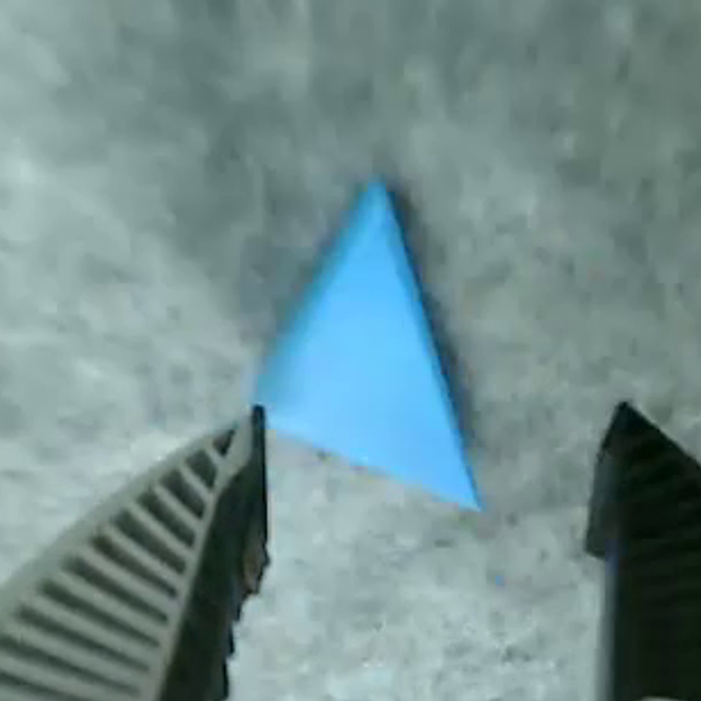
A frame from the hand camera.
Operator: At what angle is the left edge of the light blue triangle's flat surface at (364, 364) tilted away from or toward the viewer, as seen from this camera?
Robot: 0 degrees
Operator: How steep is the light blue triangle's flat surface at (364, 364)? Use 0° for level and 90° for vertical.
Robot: 3 degrees
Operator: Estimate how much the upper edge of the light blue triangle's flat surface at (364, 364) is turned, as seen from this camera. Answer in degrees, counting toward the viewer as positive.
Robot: 30
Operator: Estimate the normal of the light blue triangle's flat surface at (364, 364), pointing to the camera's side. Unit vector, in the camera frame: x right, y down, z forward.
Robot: [-0.01, 0.49, -0.87]
